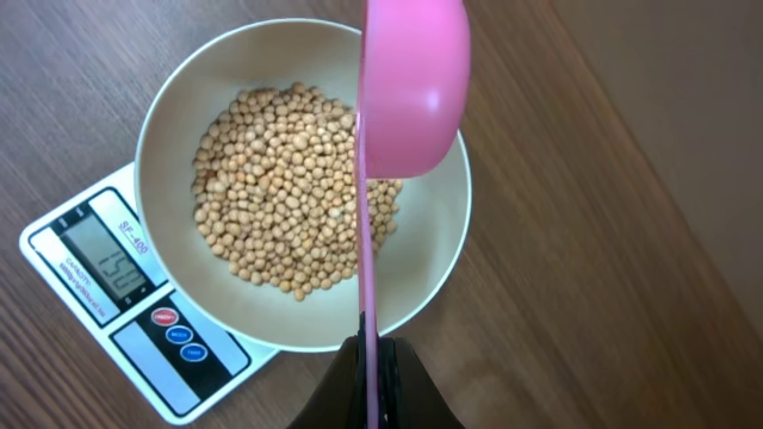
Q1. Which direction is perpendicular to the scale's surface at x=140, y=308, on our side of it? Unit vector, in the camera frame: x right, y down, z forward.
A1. x=0.23, y=-0.03, z=-0.97

